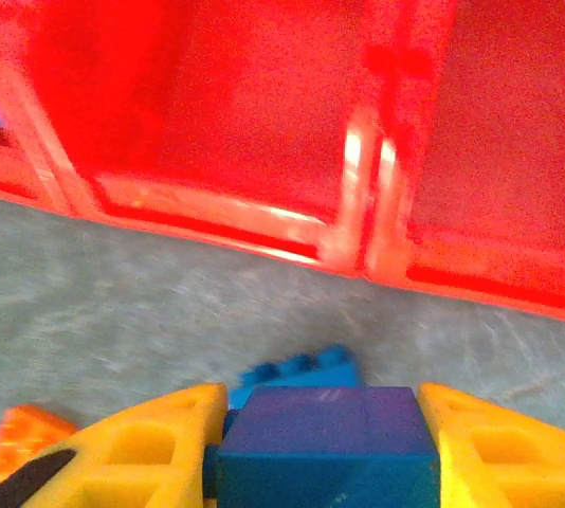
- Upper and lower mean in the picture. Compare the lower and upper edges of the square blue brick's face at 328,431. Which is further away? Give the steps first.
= Normal (right, down, forward): (0.00, -0.99, -0.15)
Result: upper
